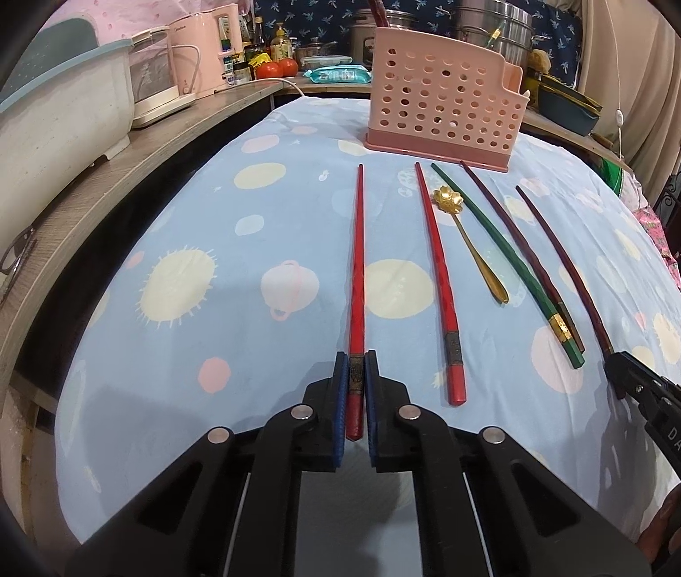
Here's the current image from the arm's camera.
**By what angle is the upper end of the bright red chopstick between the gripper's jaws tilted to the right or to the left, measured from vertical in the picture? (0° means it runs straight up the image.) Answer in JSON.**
{"direction": "right", "degrees": 1}

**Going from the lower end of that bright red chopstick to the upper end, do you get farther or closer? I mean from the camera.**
farther

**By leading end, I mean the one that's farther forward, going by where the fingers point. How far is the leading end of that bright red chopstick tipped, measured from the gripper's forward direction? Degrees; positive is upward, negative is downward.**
35

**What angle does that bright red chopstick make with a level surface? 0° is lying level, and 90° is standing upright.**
2°

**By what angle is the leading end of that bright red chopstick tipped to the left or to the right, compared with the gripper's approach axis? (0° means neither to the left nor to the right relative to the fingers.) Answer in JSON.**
{"direction": "right", "degrees": 2}

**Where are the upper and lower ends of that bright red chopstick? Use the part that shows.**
(360, 163) and (354, 441)

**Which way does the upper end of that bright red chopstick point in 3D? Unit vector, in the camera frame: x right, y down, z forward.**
x=0.06, y=-0.77, z=0.64

